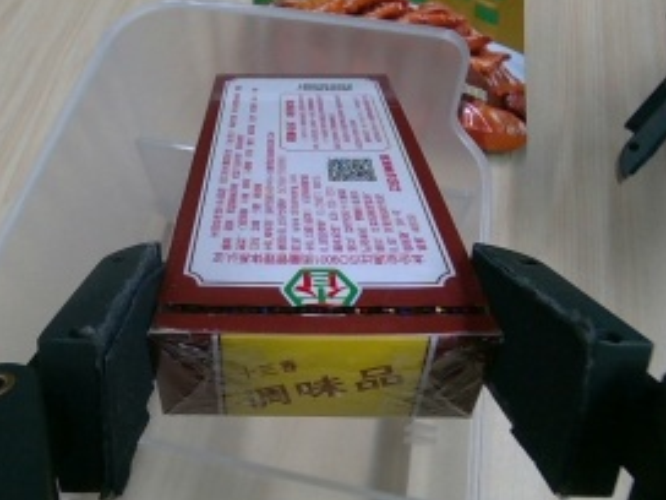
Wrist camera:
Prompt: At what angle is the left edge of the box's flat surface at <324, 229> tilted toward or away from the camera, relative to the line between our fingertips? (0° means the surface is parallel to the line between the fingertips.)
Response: 0 deg

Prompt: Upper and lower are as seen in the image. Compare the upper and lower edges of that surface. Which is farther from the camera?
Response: Upper

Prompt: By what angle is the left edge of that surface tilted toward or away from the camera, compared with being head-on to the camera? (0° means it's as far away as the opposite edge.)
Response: Toward by 6 deg

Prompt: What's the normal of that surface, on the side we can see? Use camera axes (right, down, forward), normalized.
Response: [0.07, -0.75, -0.66]

